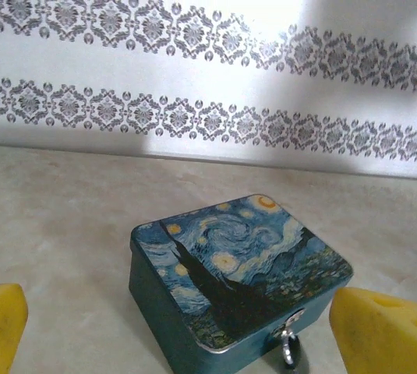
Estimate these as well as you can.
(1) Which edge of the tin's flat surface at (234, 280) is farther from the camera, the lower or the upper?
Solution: The upper edge.
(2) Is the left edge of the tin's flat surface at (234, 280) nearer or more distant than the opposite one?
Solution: Nearer.
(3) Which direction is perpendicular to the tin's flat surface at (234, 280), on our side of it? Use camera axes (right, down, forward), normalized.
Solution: x=0.21, y=-0.81, z=-0.54
